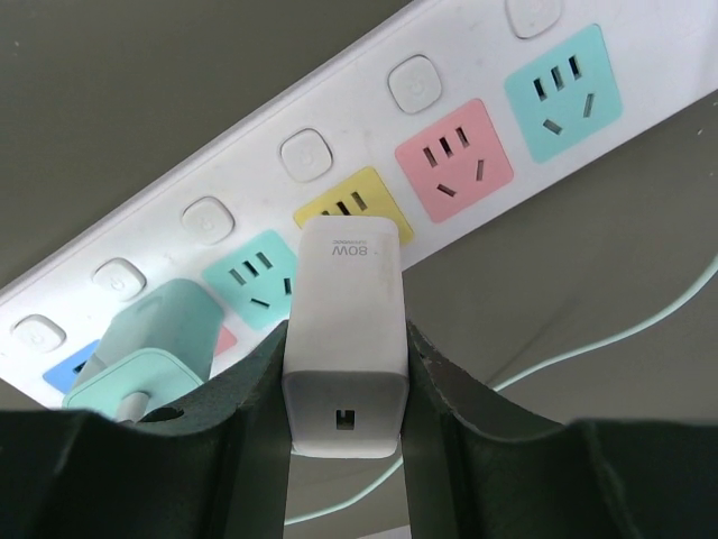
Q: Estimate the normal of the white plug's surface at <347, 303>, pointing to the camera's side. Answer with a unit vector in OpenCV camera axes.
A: [0.04, -0.68, -0.74]
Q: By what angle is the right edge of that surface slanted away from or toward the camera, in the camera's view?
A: away by 2 degrees
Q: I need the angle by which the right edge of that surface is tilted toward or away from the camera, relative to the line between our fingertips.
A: away by 2 degrees
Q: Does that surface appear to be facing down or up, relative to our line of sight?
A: up
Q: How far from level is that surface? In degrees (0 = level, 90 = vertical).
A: 72 degrees
